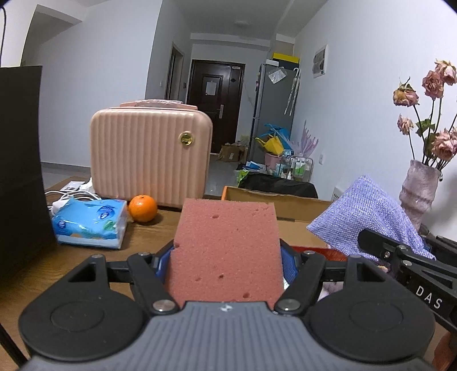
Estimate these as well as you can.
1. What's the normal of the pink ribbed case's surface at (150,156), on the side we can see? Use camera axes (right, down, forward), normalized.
x=0.01, y=0.33, z=-0.94
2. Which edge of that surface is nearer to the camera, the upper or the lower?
Upper
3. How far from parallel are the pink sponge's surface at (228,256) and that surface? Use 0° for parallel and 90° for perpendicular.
71°
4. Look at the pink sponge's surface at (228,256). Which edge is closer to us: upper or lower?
Lower
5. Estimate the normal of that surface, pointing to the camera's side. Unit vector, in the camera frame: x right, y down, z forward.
x=0.02, y=-0.78, z=-0.62
